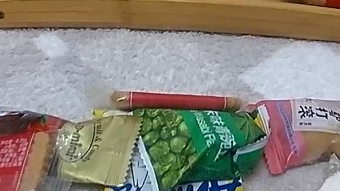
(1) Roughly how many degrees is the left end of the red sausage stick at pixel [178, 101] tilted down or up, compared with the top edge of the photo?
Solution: Up by 2°.
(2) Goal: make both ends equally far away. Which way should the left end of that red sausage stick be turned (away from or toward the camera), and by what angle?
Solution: Turn it away from the camera by 3°.
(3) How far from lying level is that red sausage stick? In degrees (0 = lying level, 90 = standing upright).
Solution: 1°.
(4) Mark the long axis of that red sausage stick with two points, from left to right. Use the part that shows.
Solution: [109, 99] and [246, 103]
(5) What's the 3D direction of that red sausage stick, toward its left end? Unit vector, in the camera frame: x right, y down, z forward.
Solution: [-1.00, -0.03, -0.03]
